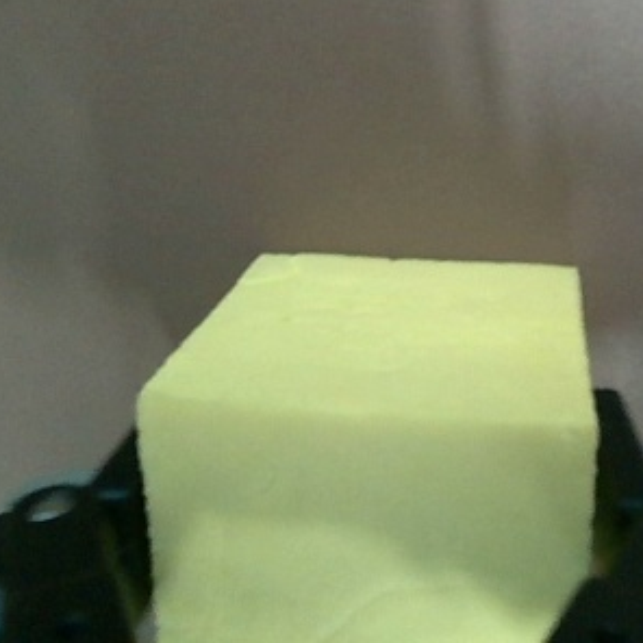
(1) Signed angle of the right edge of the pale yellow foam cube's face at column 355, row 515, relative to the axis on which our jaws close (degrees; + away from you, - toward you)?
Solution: -5
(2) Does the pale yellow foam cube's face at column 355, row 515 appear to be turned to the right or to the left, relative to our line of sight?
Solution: left
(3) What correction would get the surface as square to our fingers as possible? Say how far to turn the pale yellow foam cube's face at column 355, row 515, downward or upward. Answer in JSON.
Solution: {"turn": "up", "degrees": 3}
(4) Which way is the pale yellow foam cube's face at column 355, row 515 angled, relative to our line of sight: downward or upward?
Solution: down
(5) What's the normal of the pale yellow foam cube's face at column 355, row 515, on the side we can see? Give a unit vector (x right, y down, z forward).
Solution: (-0.22, 0.36, -0.91)
